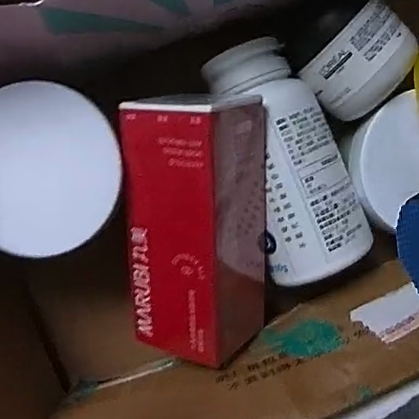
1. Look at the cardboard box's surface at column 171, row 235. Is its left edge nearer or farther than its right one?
Farther.
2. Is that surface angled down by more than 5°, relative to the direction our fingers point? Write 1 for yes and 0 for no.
0
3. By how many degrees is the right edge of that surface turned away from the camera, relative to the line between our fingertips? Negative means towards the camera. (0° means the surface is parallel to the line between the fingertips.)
-32
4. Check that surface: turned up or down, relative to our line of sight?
Down.
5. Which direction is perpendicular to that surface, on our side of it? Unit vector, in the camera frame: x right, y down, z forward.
x=-0.47, y=0.28, z=-0.84
